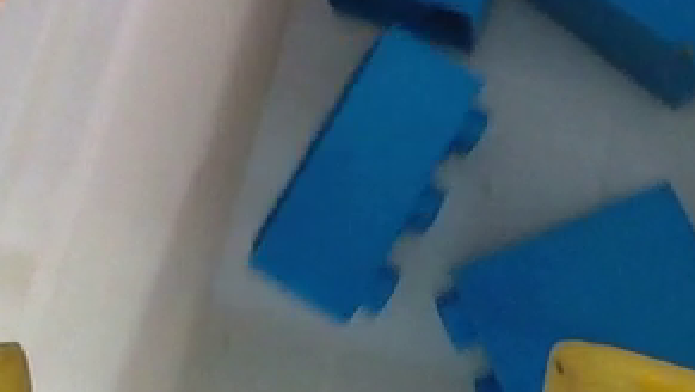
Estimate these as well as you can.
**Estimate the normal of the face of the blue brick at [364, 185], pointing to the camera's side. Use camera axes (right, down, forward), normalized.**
[-0.11, -0.06, -0.99]

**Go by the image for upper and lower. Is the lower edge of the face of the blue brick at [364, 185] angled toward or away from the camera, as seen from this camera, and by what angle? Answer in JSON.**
{"direction": "toward", "degrees": 4}

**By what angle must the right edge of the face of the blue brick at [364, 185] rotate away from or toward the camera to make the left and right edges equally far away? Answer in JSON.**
{"turn": "away", "degrees": 5}

